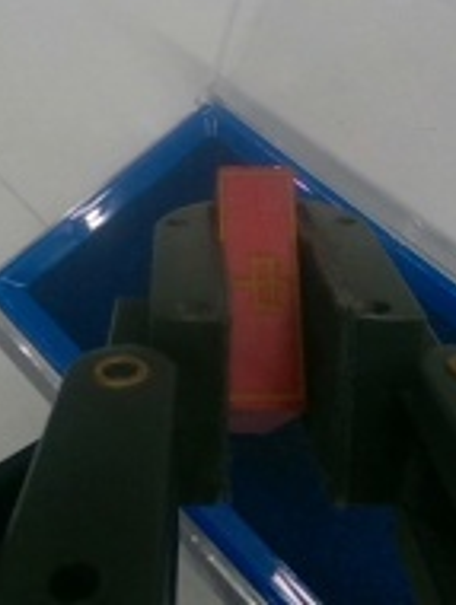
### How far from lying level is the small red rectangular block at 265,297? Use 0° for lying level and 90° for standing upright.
5°

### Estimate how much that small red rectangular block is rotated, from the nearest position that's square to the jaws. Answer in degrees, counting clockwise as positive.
-1

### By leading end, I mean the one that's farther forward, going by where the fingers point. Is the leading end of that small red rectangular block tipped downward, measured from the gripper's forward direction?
nope

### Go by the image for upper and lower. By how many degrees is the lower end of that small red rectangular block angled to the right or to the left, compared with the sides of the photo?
right by 3°

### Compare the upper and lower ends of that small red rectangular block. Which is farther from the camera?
upper

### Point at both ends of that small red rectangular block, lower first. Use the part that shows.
272,431 and 257,168

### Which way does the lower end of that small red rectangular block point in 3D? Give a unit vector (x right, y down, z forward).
(0.03, 0.95, -0.31)

